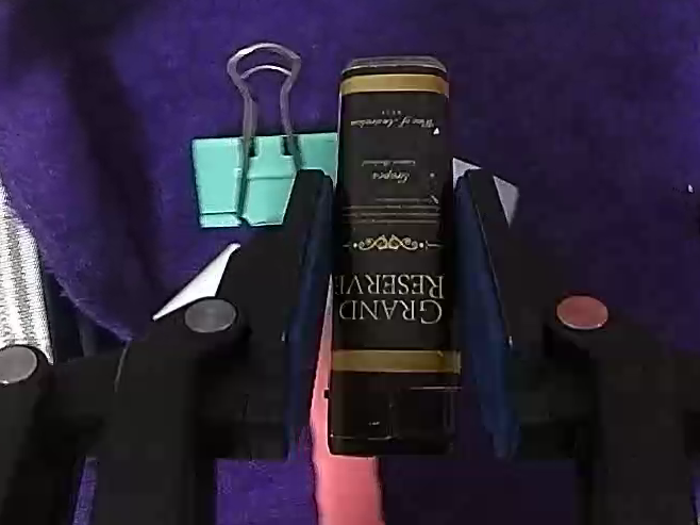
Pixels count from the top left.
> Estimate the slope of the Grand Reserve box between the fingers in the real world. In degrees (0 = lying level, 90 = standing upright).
6 degrees
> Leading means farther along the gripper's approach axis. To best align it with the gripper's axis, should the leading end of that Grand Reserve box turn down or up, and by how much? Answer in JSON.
{"turn": "down", "degrees": 45}
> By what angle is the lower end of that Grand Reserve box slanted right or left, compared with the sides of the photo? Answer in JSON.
{"direction": "none", "degrees": 0}
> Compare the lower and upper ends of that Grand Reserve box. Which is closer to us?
lower
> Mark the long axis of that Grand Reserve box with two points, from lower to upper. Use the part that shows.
(394, 456) and (393, 56)
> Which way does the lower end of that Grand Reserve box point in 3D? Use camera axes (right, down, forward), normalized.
[-0.02, 0.99, -0.15]
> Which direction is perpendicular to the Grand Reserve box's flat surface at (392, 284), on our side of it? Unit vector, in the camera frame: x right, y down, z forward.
[-0.11, -0.15, -0.98]
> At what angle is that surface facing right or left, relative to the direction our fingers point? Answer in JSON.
{"direction": "left", "degrees": 6}
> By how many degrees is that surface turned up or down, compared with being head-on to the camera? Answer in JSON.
{"direction": "up", "degrees": 6}
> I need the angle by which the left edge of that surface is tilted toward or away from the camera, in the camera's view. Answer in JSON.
{"direction": "away", "degrees": 3}
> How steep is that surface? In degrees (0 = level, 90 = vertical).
11 degrees
